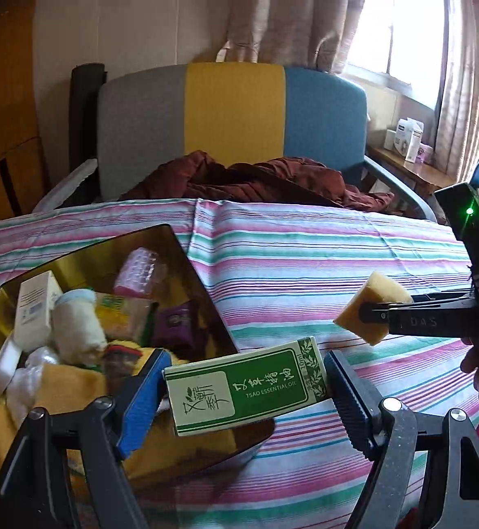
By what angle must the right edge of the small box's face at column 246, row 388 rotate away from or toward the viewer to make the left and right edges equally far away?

turn it 4° toward the viewer

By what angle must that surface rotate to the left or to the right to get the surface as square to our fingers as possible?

turn it 4° to the left

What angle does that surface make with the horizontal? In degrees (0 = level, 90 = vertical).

17°

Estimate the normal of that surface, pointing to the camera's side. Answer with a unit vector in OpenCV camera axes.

(0.04, -0.55, -0.84)

